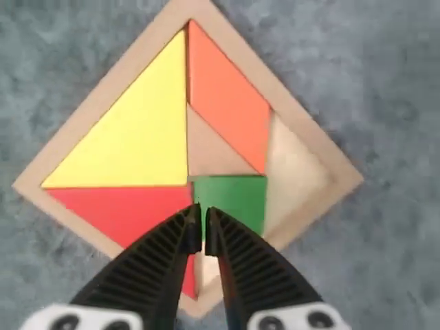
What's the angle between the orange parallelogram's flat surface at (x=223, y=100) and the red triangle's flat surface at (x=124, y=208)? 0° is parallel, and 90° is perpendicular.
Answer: 5 degrees.
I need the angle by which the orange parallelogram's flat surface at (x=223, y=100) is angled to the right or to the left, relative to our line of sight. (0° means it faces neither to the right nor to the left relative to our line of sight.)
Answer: 8 degrees to the right.
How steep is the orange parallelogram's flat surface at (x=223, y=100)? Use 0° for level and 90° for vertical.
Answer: 5 degrees.
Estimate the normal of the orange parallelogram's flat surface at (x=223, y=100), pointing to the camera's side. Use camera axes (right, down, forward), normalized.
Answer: x=0.13, y=0.25, z=-0.96
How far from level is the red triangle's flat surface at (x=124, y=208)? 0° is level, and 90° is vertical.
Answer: 1 degree.
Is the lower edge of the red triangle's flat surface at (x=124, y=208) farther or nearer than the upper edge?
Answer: Farther.
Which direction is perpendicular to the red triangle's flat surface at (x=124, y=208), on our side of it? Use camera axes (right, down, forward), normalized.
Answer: x=0.06, y=0.31, z=-0.95
